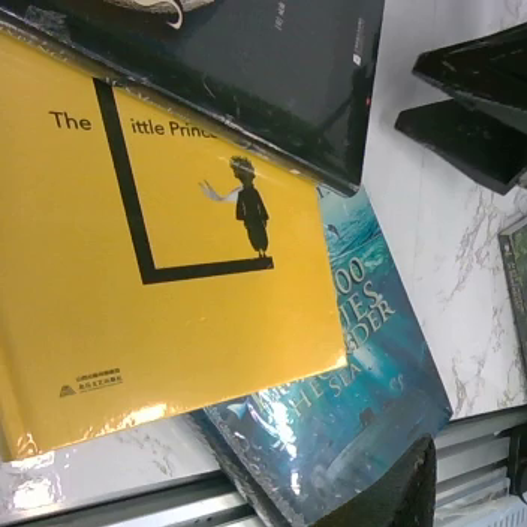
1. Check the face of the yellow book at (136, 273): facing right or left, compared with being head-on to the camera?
Right
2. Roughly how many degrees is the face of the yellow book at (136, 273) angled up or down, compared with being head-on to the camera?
Up by 6°
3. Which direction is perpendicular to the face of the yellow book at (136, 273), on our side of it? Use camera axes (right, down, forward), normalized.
(0.48, -0.11, -0.87)
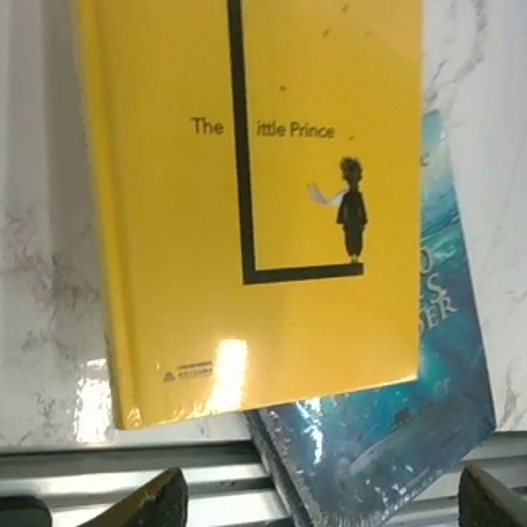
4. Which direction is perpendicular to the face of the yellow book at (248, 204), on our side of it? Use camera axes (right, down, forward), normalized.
(0.41, 0.05, -0.91)
